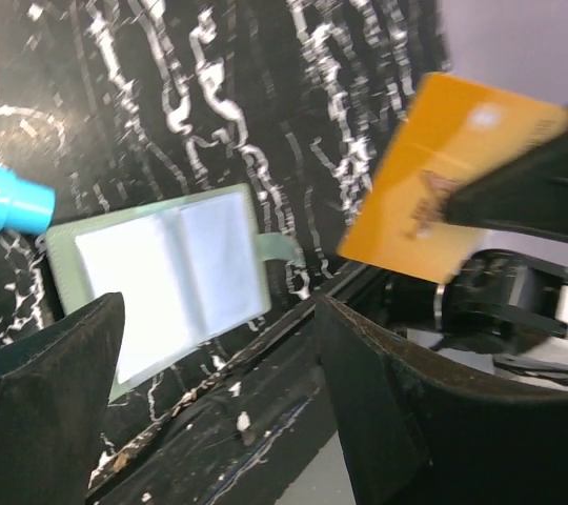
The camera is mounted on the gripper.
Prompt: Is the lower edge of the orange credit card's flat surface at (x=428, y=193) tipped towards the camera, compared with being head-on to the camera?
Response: No

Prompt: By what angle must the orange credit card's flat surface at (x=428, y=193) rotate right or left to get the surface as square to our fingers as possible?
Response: Turn it right by 10°

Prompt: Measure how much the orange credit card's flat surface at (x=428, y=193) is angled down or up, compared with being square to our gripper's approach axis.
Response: Up by 14°

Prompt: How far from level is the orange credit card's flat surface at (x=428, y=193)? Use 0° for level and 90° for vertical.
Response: 57°

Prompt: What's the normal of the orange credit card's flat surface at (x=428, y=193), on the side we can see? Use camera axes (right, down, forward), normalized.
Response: x=-0.05, y=0.57, z=-0.82

